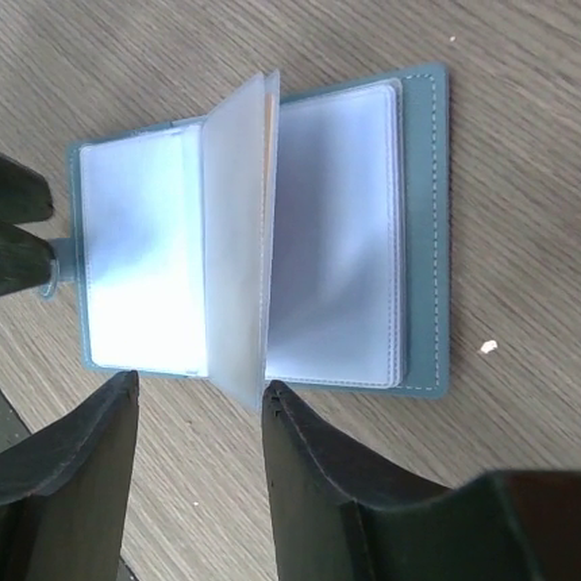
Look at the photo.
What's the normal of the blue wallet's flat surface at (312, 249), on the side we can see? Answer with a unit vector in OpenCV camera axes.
x=-0.36, y=0.07, z=-0.93
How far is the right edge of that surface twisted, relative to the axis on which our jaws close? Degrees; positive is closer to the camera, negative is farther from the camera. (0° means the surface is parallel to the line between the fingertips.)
30
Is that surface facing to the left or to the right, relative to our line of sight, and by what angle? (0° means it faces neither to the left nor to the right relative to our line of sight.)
left by 19°
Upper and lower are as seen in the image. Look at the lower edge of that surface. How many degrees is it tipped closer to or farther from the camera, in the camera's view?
0°
